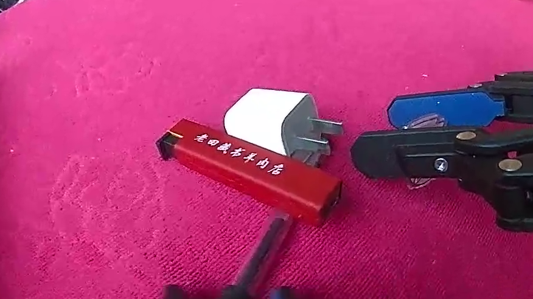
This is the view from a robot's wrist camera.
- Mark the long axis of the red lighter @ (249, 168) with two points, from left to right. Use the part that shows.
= (163, 129) and (334, 208)
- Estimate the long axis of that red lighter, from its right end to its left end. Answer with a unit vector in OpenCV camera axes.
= (-0.82, -0.35, 0.46)
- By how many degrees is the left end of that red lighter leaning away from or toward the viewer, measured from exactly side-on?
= 31° away from the viewer.
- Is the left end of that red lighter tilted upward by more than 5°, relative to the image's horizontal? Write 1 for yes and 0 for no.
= 1
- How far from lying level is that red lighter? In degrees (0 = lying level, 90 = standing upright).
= 9°.
